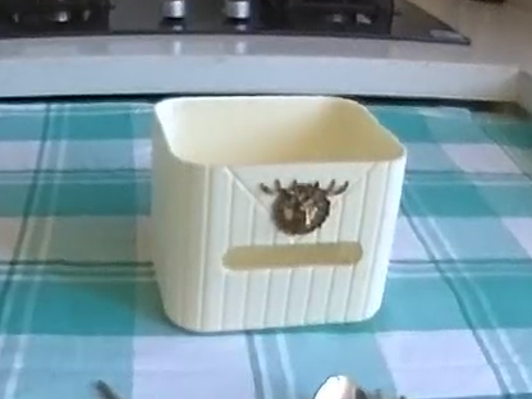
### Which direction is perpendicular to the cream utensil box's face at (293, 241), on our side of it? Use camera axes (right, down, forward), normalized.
(0.24, 0.45, -0.86)

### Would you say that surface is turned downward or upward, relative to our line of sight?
downward

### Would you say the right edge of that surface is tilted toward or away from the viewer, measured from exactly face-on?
away from the viewer

